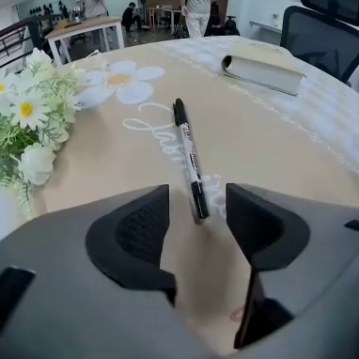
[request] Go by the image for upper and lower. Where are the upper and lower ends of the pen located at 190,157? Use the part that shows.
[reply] 177,99 and 204,219
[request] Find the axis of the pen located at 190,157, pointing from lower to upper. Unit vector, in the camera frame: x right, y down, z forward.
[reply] (-0.15, -0.92, 0.36)
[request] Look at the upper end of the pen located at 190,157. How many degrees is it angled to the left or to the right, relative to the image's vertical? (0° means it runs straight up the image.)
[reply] 13° left
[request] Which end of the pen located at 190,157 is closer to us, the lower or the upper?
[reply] Lower
